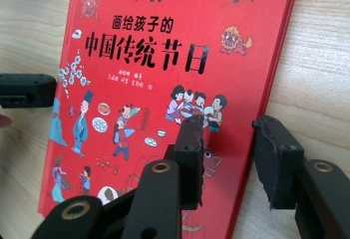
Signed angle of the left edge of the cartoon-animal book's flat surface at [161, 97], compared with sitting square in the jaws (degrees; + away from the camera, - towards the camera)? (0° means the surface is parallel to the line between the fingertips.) 27
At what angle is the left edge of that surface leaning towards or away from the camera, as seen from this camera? 40 deg away from the camera
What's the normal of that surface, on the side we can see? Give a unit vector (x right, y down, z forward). (-0.59, 0.01, -0.81)
